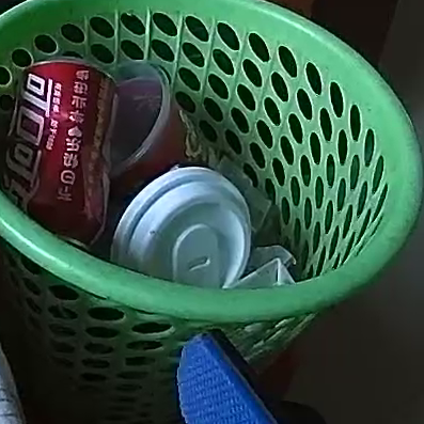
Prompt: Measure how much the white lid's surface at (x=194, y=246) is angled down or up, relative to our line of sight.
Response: Down by 4°.

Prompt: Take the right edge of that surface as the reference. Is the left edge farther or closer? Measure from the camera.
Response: Closer.

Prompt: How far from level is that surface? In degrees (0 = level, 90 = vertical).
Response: 47°.

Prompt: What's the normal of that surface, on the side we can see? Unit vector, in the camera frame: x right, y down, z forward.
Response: [0.58, 0.01, -0.82]

